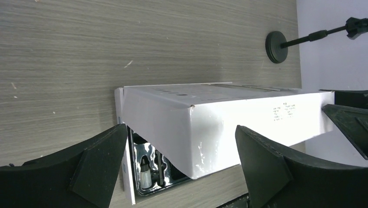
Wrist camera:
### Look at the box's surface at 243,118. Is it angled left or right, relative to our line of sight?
right

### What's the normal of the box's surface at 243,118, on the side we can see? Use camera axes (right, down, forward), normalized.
[0.53, 0.01, -0.85]

